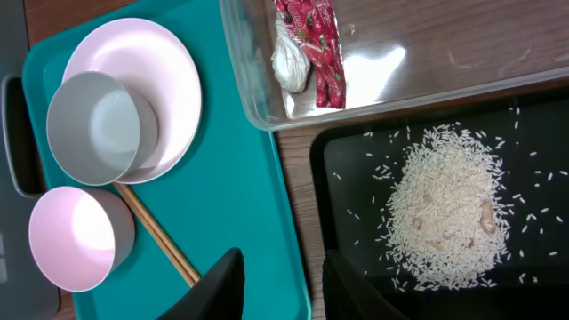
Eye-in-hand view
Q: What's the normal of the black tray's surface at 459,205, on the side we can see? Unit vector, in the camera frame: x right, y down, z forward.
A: (-0.21, 0.05, -0.98)
